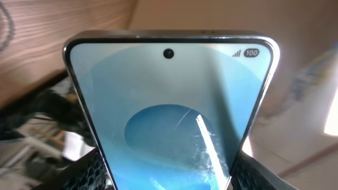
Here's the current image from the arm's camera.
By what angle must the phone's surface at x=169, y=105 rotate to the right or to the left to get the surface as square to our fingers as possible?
Turn it 2° to the right.

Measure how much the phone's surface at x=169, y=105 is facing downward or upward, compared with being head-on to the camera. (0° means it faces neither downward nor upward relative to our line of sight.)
36° downward.

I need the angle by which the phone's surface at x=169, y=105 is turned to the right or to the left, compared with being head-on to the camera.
2° to the left.

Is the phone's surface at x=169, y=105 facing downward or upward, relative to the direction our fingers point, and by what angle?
6° downward.

